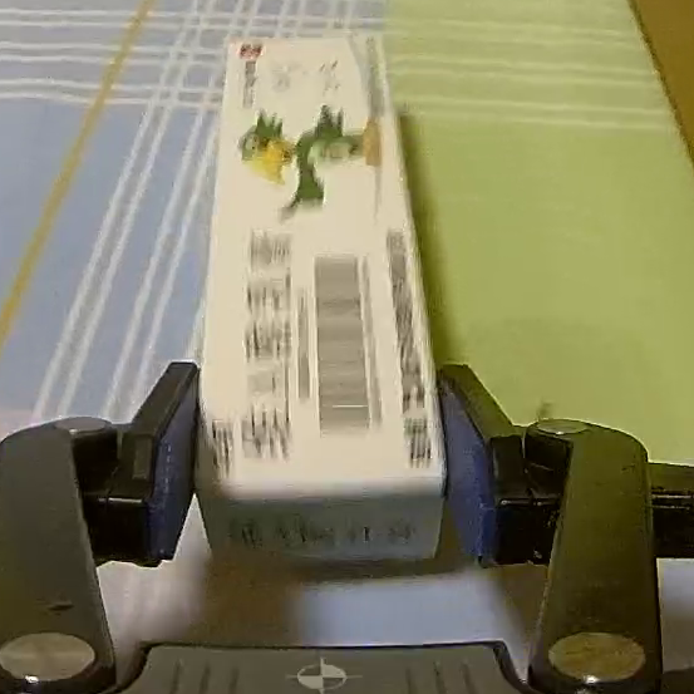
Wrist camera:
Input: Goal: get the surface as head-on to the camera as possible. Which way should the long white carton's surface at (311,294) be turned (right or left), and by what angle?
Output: turn it right by 3°
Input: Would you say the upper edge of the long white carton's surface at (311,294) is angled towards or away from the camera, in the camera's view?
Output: away
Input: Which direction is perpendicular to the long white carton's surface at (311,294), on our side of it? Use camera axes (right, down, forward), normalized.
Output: (-0.01, -0.59, -0.80)
